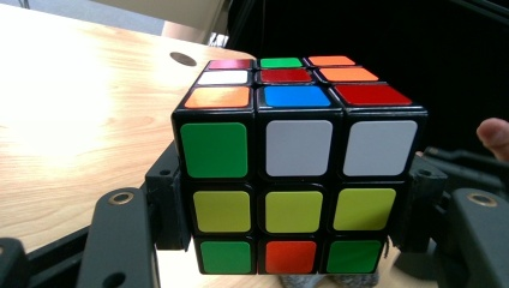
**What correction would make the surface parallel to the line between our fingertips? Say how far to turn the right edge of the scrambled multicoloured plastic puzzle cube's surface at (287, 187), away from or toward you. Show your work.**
Normal (right, down, forward): x=-0.03, y=0.44, z=-0.90
Line between the fingertips: x=1.00, y=0.00, z=0.00
Result: Turn it 2° away from me.

